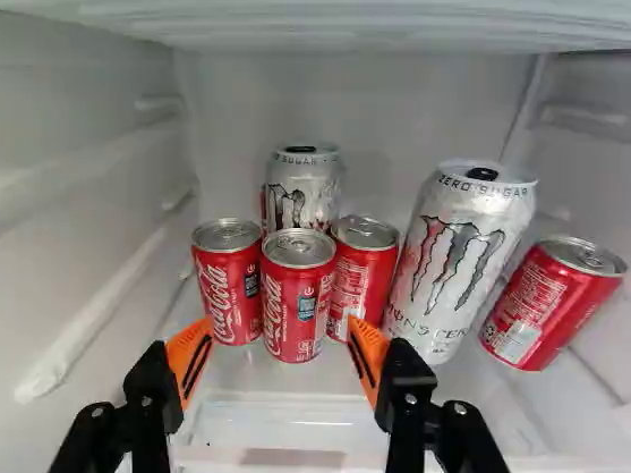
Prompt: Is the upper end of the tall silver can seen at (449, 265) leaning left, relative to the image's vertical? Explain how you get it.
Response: Ends: upper (495, 162); lower (409, 354)
Result: No.

